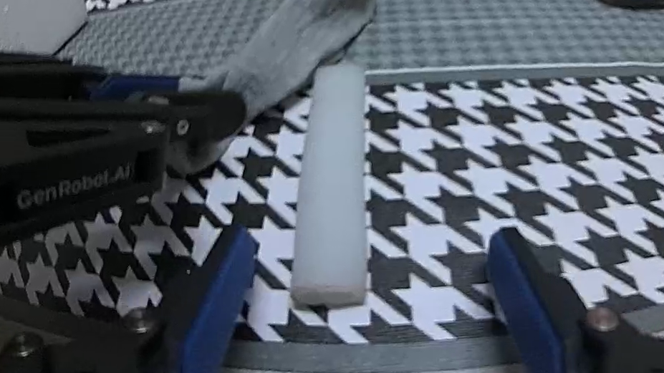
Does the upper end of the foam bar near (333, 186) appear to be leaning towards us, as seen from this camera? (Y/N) N
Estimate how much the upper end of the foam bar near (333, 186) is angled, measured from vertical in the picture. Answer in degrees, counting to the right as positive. 3
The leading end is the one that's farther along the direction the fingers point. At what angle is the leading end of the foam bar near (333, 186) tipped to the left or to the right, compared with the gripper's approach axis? left by 1°
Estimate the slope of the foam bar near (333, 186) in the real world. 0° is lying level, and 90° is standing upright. 0°
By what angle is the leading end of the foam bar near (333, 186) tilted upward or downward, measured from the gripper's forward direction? up by 27°
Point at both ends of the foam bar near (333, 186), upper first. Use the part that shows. (341, 60) and (328, 312)
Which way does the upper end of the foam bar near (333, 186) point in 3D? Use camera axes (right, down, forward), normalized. x=0.04, y=-0.78, z=0.63
